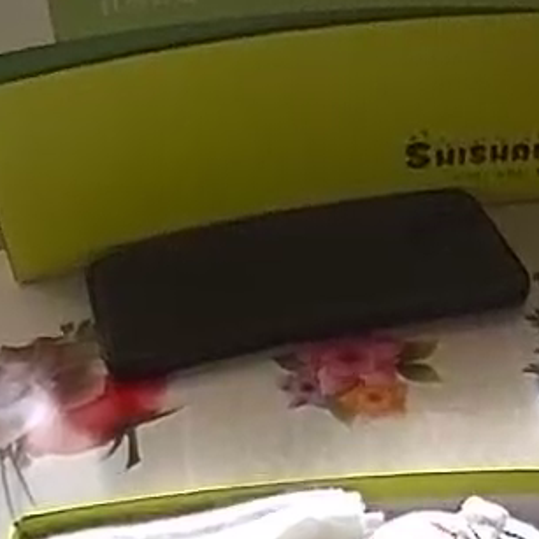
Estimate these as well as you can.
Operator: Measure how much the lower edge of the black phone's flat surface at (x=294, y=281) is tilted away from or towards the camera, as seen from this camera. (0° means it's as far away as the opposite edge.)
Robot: towards by 52°
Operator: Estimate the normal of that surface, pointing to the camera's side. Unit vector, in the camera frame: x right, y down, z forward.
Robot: (-0.10, -0.80, -0.60)
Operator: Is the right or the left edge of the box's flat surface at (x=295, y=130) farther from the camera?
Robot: right
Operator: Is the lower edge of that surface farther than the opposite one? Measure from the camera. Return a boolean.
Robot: true
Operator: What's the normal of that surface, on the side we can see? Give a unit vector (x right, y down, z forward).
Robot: (0.18, 0.57, -0.80)
